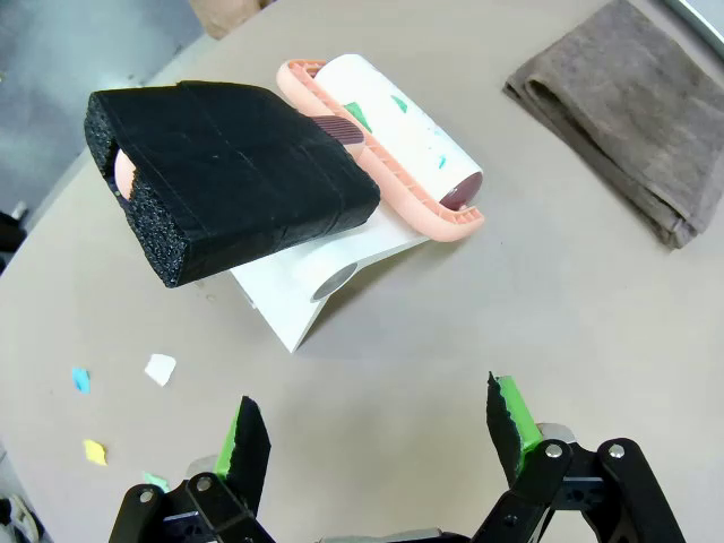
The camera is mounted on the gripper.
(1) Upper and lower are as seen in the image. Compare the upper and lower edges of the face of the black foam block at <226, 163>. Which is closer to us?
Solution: lower
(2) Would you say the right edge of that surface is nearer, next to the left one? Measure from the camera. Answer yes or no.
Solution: no
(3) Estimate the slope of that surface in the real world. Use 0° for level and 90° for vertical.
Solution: 49°
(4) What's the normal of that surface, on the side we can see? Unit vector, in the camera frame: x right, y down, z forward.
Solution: x=0.51, y=-0.57, z=-0.65
